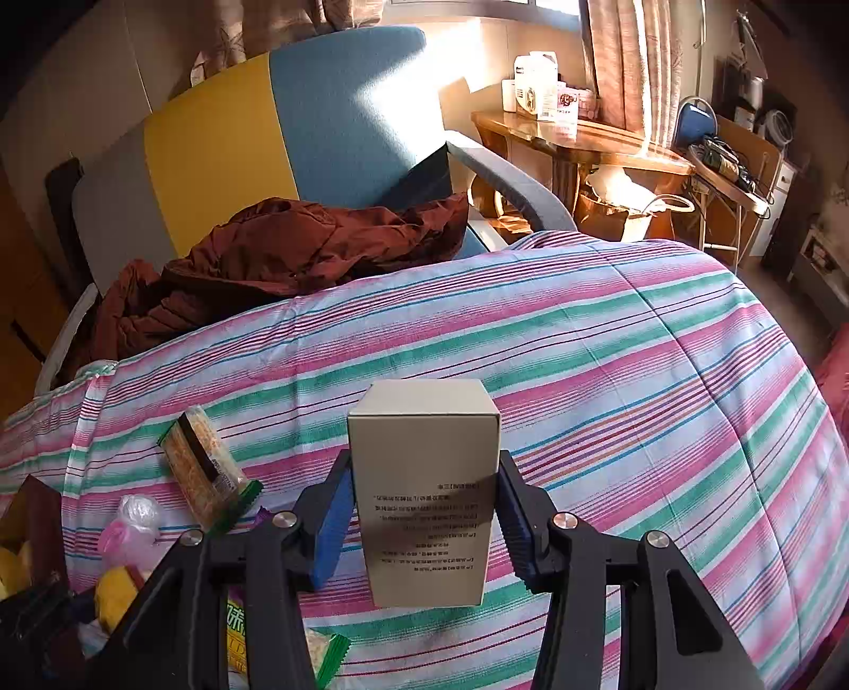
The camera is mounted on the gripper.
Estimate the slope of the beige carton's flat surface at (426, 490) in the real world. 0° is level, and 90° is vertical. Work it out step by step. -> Normal (right, down, forward): x=0.01, y=0.05, z=-1.00
Up: x=-0.09, y=-0.65, z=-0.75
Result: 44°.
